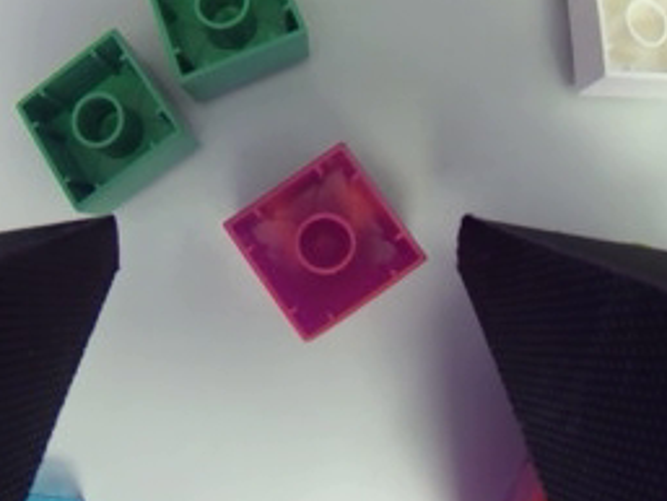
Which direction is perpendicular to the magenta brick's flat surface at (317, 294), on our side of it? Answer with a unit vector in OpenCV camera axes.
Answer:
x=-0.02, y=-0.12, z=-0.99
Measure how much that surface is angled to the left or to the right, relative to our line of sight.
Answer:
to the left by 3°
